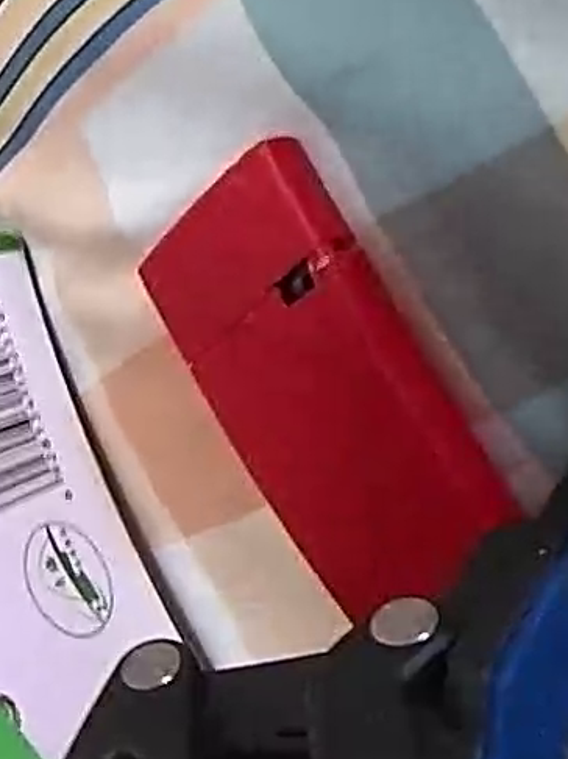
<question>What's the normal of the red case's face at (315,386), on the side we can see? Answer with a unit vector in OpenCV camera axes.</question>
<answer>(-0.62, 0.29, -0.73)</answer>
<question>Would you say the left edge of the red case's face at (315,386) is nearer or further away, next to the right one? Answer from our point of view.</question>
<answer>Further away.</answer>
